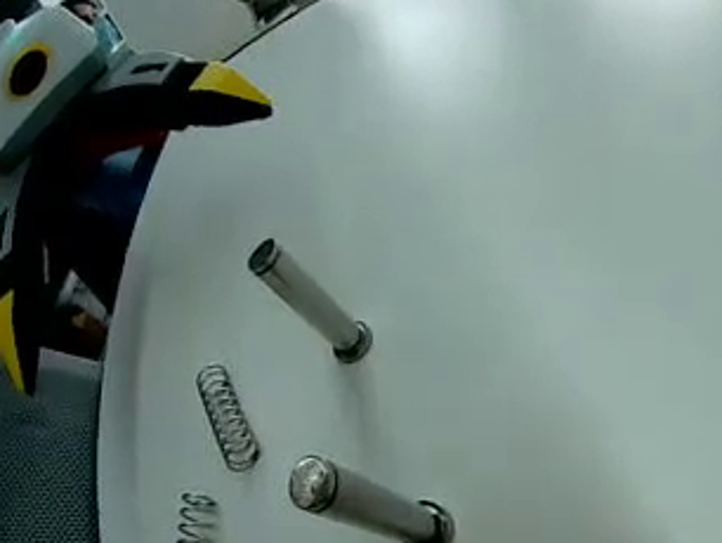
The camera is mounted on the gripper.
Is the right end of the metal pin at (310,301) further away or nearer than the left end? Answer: further away
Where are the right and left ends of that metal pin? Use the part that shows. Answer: (365,353) and (257,248)
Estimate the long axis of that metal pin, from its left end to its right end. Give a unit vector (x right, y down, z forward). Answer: [0.49, 0.57, 0.66]
